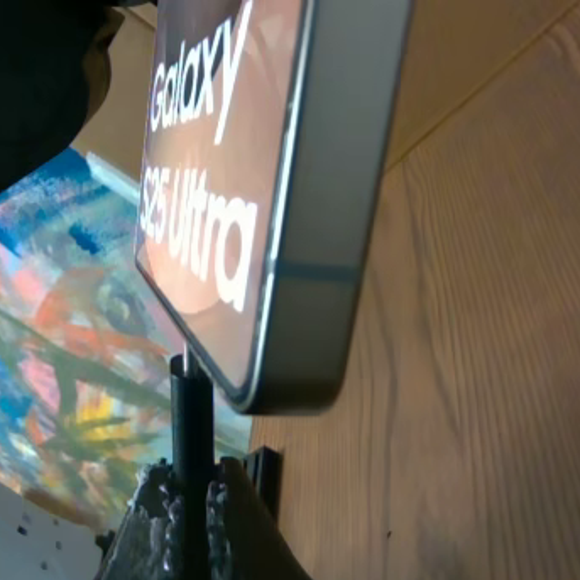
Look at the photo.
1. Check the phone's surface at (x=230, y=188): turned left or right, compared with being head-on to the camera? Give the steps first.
Normal (right, down, forward): x=-0.91, y=-0.08, z=-0.41
Result: Left
